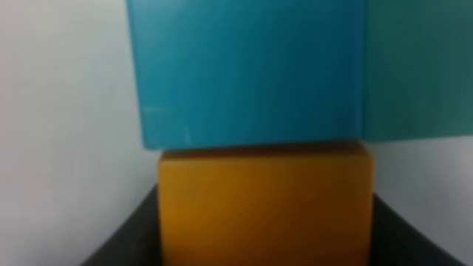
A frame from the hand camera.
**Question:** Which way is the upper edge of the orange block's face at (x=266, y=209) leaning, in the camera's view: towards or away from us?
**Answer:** towards

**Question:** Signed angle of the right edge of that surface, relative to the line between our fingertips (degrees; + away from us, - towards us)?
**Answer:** -1

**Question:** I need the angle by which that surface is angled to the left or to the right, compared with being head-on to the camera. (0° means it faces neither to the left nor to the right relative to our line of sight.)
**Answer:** 4° right

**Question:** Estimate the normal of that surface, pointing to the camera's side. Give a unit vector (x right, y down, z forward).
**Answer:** [0.01, 0.30, -0.95]

